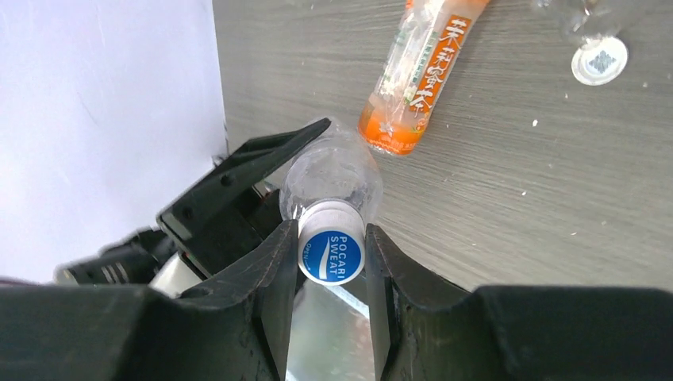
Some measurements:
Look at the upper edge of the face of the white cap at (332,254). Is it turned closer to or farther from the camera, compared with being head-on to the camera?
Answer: Closer to the camera.
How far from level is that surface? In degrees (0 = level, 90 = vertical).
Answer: 48 degrees.
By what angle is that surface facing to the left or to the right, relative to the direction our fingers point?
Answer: 0 degrees.
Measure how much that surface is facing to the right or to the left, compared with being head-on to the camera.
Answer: To the left by 1 degree.
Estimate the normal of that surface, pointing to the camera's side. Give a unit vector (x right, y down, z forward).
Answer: [-0.01, 0.23, -0.97]
